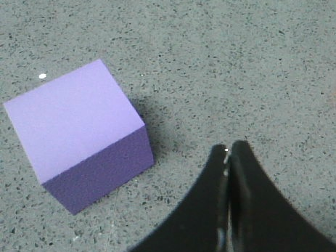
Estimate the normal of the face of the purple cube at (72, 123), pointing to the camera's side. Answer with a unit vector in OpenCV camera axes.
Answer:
[-0.06, -0.45, -0.89]
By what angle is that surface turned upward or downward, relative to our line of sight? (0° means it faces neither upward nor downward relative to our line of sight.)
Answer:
29 degrees upward.
